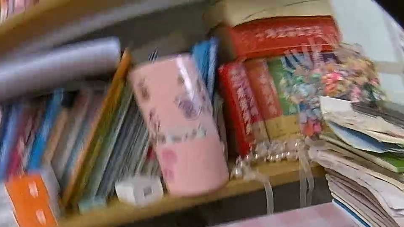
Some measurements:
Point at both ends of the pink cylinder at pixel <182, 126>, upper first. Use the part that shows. <158, 59> and <201, 194>
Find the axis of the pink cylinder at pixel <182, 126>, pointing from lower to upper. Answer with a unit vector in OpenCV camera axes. x=-0.24, y=-0.96, z=-0.16
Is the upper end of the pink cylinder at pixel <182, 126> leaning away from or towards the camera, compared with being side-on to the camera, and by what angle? 11° towards.
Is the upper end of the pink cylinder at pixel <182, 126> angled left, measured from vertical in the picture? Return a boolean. True
